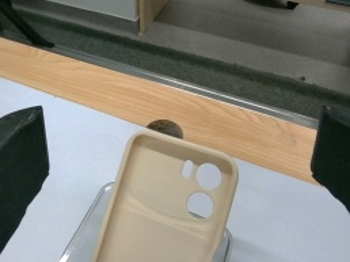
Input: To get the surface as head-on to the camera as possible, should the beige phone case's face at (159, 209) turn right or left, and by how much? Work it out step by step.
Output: Normal (right, down, forward): [-0.08, -0.12, -0.99]
Result: Turn it right by 8°
